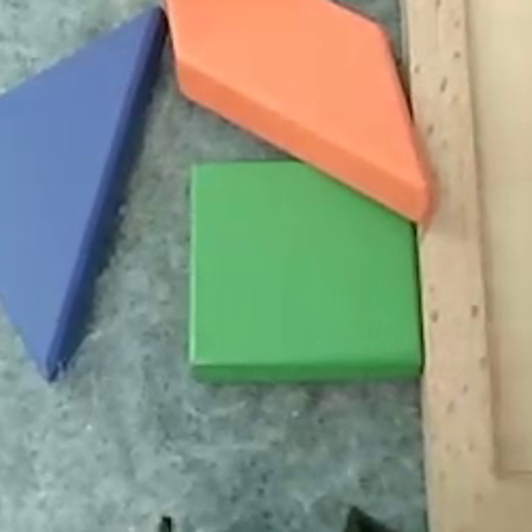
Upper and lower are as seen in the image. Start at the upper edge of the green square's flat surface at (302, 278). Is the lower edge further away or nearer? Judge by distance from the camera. Nearer.
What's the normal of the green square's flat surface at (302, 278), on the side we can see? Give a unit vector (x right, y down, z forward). (-0.02, -0.42, -0.91)
